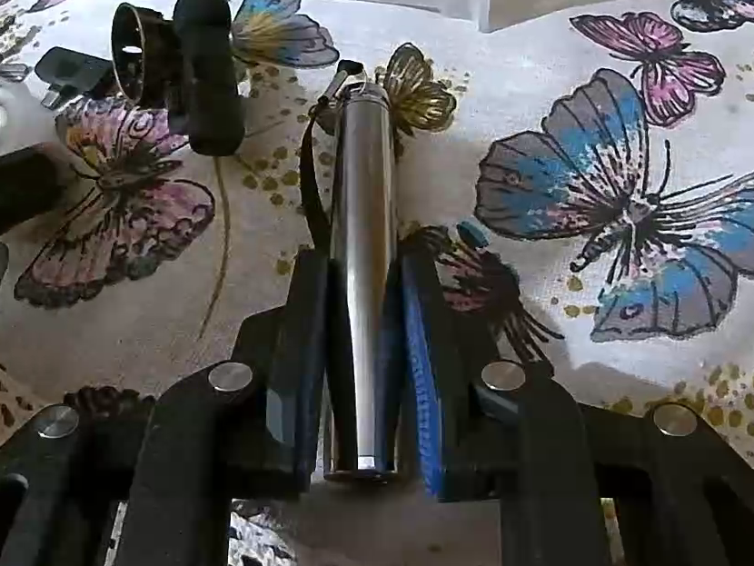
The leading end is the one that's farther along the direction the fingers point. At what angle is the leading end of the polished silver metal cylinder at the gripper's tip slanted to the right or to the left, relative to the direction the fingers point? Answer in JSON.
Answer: {"direction": "none", "degrees": 0}
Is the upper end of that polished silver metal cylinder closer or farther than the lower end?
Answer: farther
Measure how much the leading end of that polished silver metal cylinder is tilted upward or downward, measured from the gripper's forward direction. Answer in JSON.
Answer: {"direction": "up", "degrees": 33}
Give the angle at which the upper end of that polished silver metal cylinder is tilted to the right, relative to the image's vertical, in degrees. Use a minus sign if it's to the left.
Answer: 0
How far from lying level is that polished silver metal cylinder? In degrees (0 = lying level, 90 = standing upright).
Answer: 0°
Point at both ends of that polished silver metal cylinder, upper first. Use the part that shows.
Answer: <363, 81> and <365, 479>
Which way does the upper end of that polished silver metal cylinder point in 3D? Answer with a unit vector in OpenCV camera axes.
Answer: (-0.02, -0.89, 0.45)
